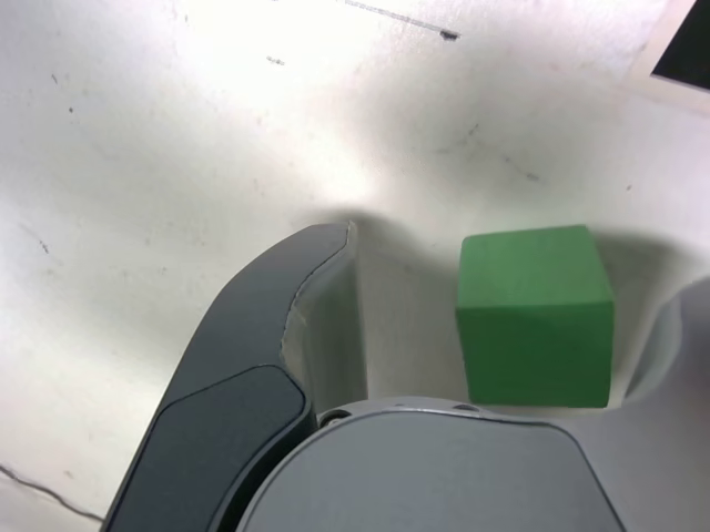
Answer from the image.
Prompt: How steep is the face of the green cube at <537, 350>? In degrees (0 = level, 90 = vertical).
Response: 3°

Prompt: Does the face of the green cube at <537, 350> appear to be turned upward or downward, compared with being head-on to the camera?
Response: downward

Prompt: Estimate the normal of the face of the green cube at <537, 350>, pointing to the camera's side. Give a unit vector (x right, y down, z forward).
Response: x=-0.24, y=0.51, z=-0.82

